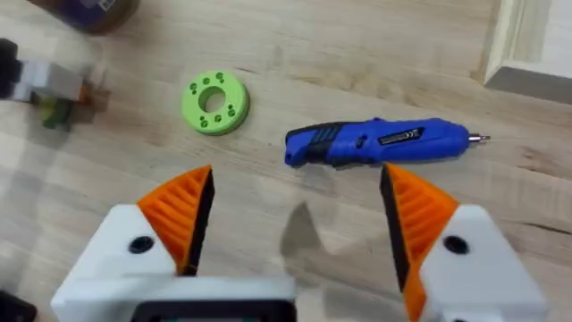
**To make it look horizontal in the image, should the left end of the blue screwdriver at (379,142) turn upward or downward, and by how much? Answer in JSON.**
{"turn": "up", "degrees": 2}

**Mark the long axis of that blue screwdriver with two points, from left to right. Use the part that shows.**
(284,145) and (490,138)

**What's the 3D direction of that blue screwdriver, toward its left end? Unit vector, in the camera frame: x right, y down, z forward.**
[-0.97, 0.02, 0.22]

